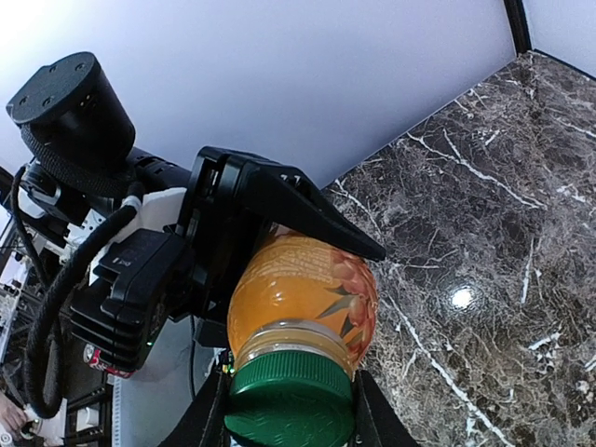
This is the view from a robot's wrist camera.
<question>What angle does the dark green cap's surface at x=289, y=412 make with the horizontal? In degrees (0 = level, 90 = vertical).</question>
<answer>52 degrees.</answer>
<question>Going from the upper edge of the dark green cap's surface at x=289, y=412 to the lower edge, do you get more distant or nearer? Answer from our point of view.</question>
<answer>More distant.</answer>
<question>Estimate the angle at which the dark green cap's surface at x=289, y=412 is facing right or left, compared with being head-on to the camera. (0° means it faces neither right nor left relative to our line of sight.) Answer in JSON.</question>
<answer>{"direction": "left", "degrees": 6}</answer>
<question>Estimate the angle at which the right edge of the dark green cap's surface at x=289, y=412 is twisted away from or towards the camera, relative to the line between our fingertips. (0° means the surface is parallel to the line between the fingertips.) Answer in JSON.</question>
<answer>{"direction": "towards", "degrees": 4}</answer>
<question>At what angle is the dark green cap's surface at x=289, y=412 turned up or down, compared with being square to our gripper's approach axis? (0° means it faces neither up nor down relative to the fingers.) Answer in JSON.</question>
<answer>{"direction": "up", "degrees": 18}</answer>
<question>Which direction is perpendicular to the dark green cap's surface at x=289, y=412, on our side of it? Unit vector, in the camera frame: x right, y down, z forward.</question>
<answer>(-0.05, 0.13, -0.99)</answer>
